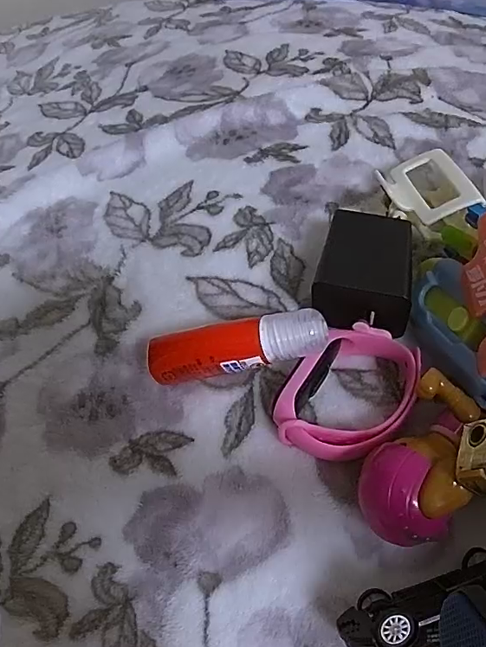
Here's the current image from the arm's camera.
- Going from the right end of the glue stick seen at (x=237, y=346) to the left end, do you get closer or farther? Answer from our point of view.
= Farther
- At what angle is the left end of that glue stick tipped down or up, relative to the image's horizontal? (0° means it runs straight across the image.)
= 13 deg down
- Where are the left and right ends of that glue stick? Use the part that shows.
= (x=148, y=367) and (x=327, y=327)
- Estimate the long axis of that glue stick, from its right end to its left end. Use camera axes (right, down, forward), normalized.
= (-0.94, 0.22, 0.26)
